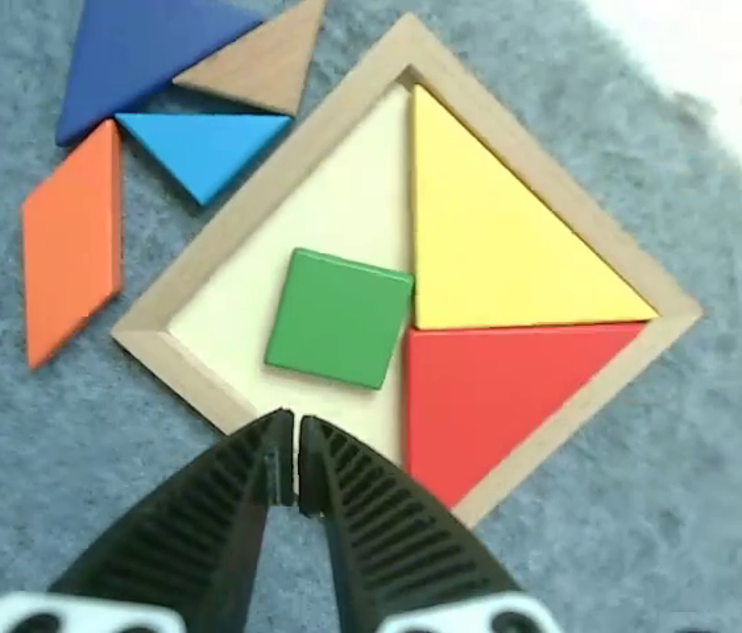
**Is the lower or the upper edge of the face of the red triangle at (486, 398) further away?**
the lower edge

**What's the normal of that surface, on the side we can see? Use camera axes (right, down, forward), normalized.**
x=0.06, y=0.18, z=-0.98

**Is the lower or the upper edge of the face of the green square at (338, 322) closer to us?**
the upper edge

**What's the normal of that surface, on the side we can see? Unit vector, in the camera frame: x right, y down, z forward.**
x=0.04, y=0.13, z=-0.99

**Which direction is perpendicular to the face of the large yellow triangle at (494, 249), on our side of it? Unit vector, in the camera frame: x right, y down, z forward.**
x=0.06, y=0.14, z=-0.99

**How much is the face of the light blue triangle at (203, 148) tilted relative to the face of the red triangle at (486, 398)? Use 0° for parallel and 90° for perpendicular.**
5°

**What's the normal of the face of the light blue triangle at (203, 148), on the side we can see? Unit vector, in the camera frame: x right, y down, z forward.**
x=0.11, y=0.11, z=-0.99

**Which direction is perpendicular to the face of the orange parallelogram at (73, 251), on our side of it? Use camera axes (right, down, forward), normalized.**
x=0.06, y=0.15, z=-0.99

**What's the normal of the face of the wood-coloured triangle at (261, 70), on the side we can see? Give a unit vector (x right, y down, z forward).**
x=0.07, y=0.17, z=-0.98

